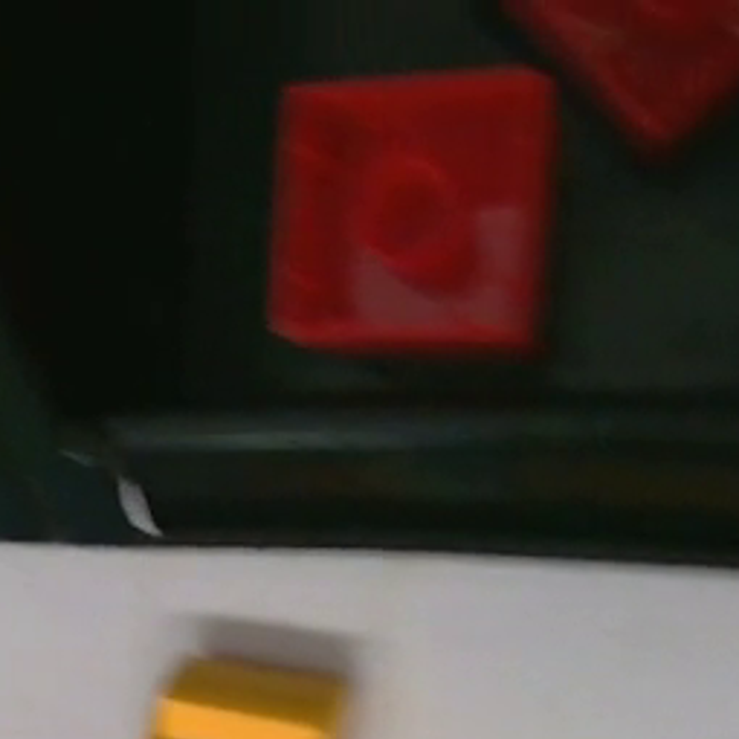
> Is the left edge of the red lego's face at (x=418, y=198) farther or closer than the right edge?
Farther.
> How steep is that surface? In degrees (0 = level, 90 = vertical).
4°.
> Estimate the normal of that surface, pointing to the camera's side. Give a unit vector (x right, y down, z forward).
[-0.19, -0.03, -0.98]
